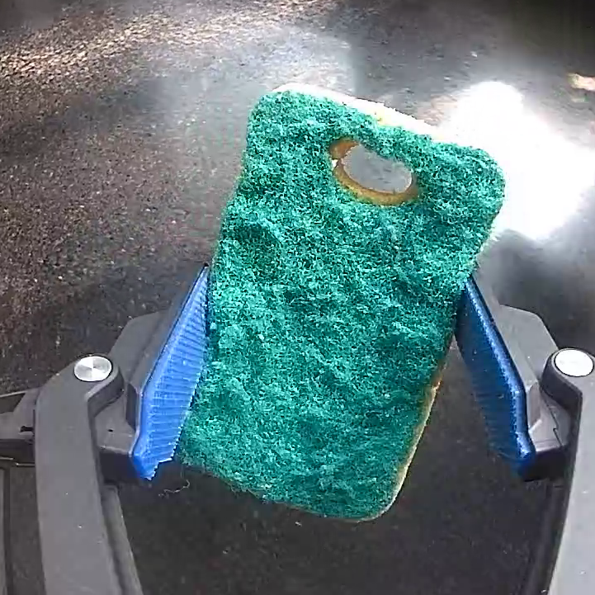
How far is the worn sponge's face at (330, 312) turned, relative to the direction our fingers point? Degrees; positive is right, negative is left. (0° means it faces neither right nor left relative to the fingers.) -5
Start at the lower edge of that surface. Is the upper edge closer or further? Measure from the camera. Closer
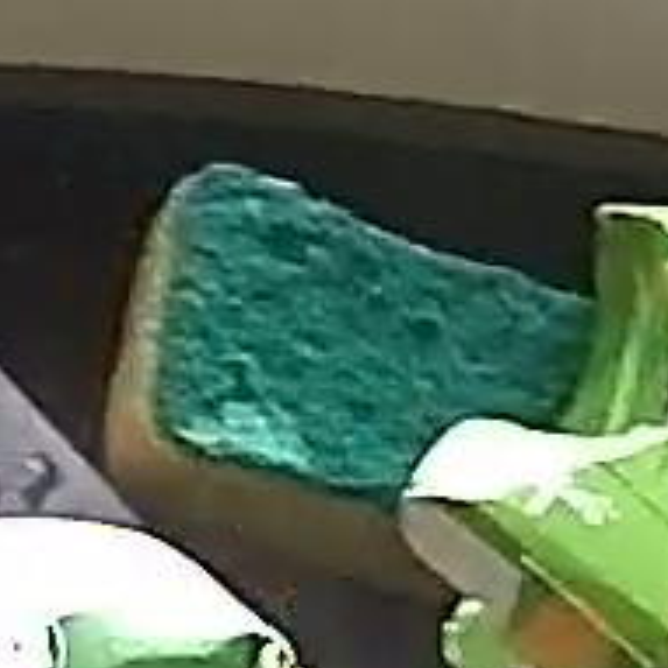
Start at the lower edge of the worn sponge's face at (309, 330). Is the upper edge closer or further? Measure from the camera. Further
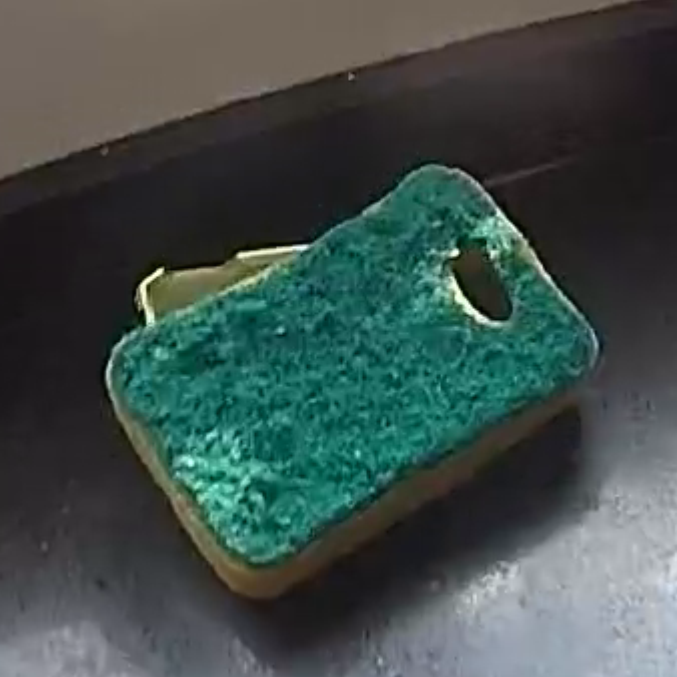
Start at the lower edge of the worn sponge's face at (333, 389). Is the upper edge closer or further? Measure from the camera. Further
